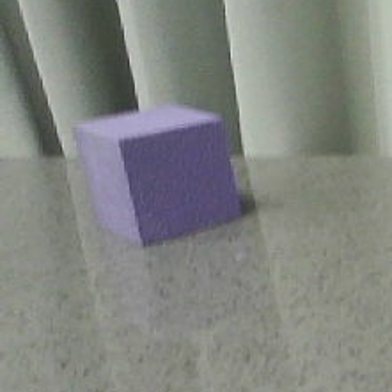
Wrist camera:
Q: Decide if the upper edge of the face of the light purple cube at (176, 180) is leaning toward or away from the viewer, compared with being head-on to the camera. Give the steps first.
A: Normal (right, down, forward): x=0.45, y=0.15, z=-0.88
Result: Toward
